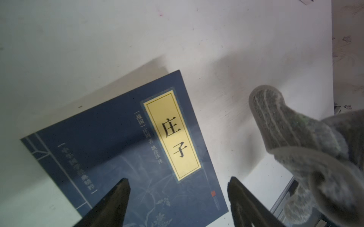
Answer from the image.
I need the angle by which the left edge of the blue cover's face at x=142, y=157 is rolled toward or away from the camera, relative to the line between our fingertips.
21 degrees toward the camera
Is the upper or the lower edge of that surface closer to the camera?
the upper edge
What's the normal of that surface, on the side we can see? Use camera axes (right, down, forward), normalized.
x=0.37, y=0.18, z=-0.91
